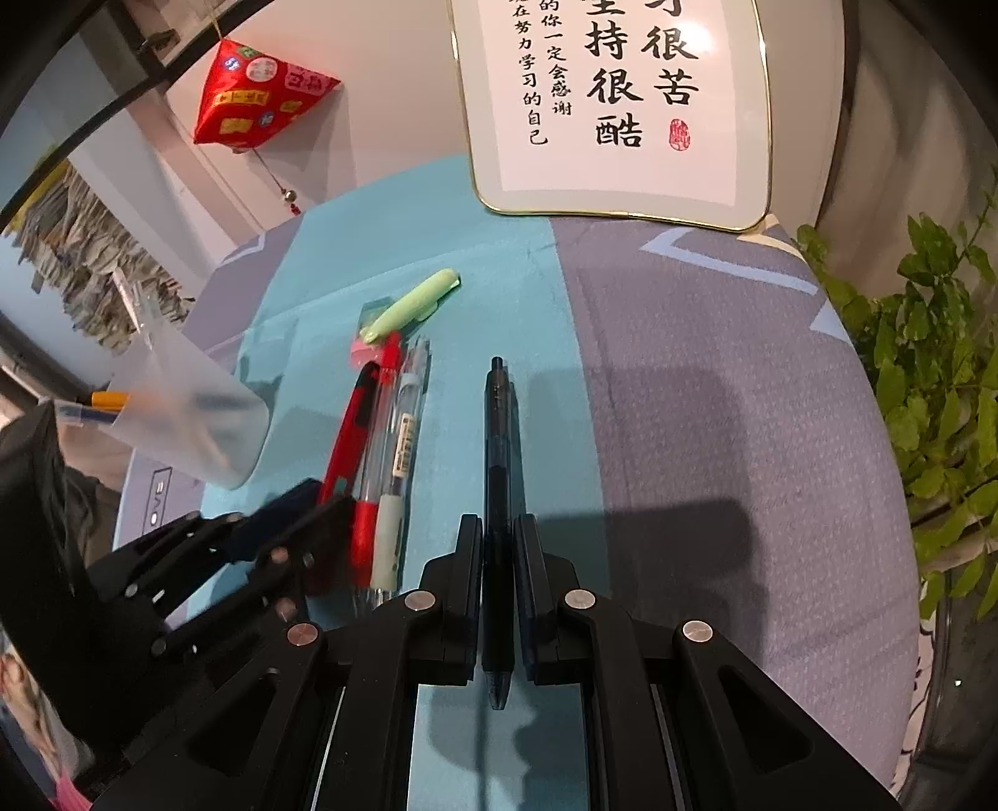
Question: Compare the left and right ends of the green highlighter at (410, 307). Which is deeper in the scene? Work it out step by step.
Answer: Ends: left (364, 342); right (458, 274)
Axis, right to left (right, down, forward): (-0.71, 0.63, -0.31)
Result: Right.

